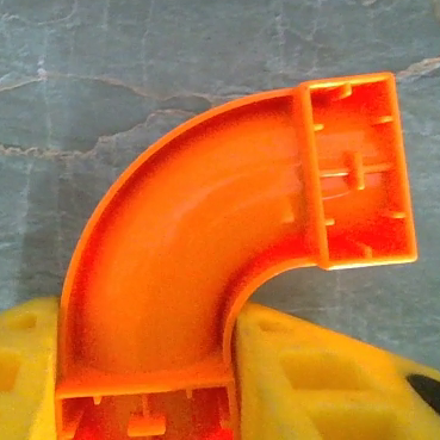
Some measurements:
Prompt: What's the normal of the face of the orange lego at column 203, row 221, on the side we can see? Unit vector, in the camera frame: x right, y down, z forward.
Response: x=0.02, y=0.10, z=-0.99

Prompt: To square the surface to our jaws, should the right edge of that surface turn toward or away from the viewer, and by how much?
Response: turn it 7 degrees away from the viewer

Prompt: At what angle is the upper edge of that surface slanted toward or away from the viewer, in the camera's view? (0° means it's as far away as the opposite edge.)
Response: 6 degrees toward the viewer

